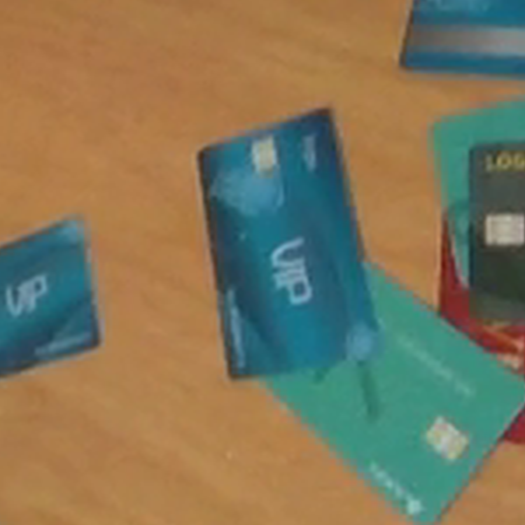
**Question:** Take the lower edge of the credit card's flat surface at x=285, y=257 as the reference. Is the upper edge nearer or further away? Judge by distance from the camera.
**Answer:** further away

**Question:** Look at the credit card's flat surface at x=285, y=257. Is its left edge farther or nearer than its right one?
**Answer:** farther

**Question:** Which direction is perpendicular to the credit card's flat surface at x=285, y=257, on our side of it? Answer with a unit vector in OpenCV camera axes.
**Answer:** (-0.58, -0.21, -0.79)

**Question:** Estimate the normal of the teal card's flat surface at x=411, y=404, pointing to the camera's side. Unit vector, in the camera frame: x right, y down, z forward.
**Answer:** (-0.58, -0.20, -0.79)

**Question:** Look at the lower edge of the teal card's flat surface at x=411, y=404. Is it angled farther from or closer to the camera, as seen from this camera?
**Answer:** closer to the camera

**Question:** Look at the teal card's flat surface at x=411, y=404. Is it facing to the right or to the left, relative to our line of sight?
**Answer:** to the left

